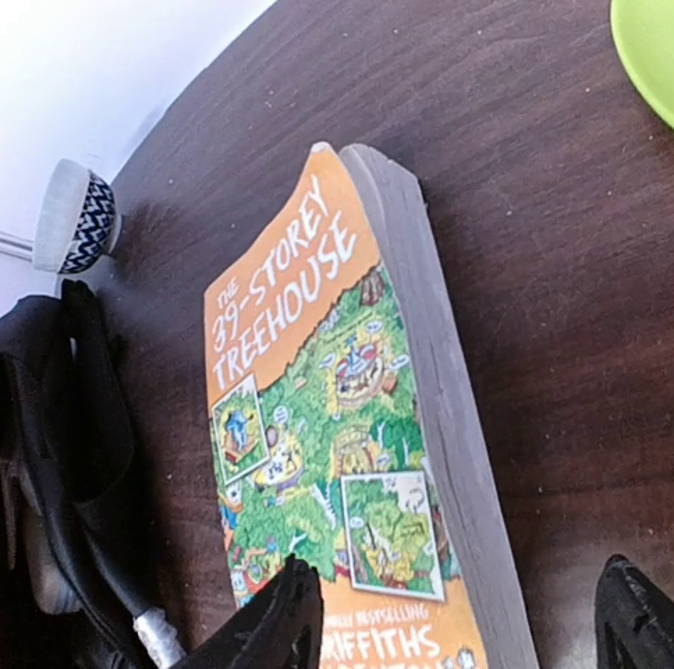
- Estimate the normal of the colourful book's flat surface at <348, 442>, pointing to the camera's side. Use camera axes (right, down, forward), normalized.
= (-0.76, -0.12, -0.64)
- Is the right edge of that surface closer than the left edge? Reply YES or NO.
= YES
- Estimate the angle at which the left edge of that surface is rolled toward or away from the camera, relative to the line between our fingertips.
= 35 degrees away from the camera
